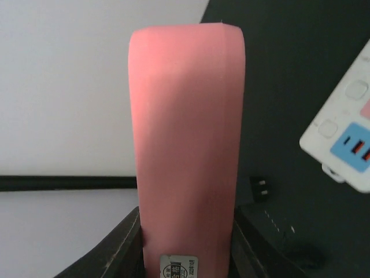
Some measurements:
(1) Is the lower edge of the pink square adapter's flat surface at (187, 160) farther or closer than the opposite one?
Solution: Farther
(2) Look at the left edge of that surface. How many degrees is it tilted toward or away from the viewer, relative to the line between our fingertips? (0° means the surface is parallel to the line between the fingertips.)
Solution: Away by 4°
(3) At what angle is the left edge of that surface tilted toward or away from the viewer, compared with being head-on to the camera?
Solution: Away by 4°
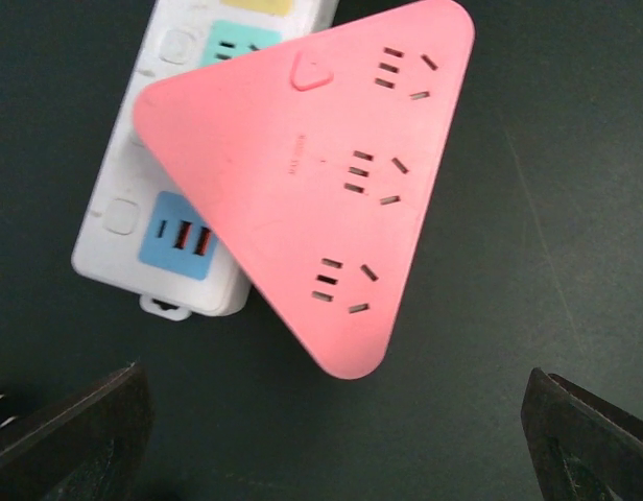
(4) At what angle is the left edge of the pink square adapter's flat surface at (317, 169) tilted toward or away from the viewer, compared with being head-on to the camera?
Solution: 0°
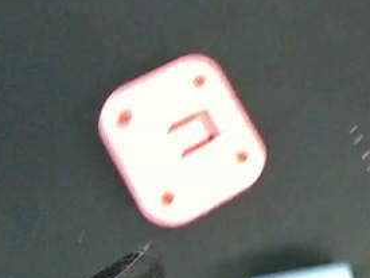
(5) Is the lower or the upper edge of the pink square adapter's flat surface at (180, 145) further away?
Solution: Upper
